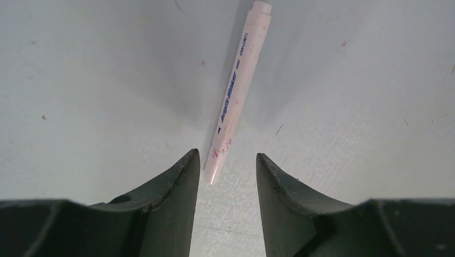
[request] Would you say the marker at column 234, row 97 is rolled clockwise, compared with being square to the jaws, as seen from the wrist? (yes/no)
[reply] yes
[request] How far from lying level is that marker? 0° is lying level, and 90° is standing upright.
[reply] 2 degrees
